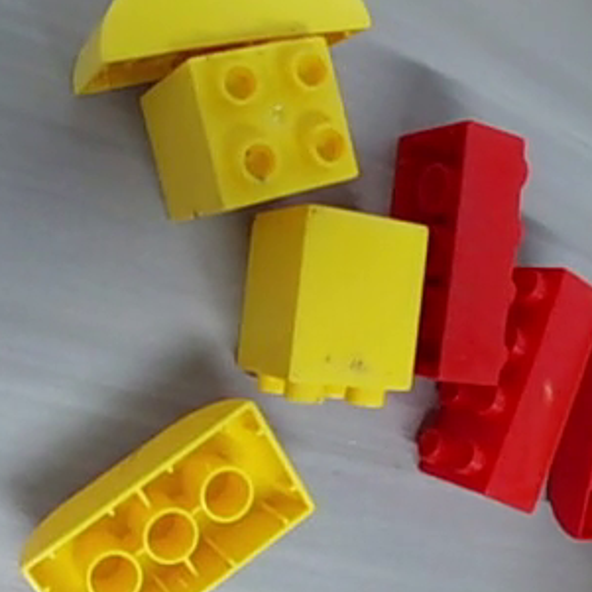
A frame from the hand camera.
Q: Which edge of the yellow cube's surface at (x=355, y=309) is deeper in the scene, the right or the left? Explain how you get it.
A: Normal (right, down, forward): (0.39, 0.02, -0.92)
Result: right
